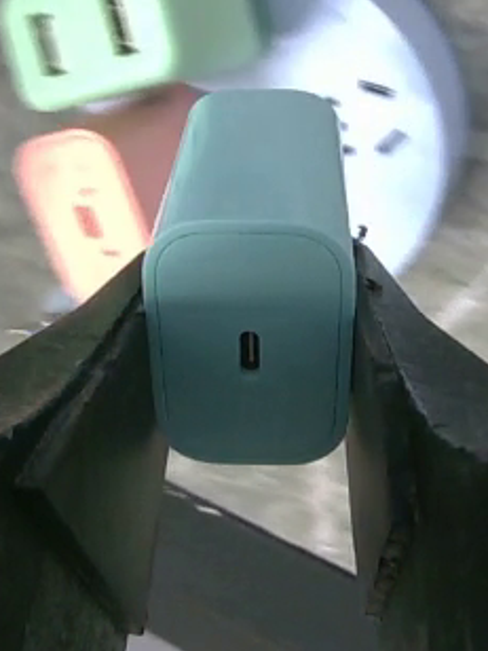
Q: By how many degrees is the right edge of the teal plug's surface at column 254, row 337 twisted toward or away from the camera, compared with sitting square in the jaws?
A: 1° away.
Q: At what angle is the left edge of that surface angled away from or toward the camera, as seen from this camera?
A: 2° away.
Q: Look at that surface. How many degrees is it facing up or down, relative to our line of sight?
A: 37° down.
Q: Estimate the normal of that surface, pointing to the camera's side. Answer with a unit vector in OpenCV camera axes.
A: (-0.04, 0.60, -0.80)
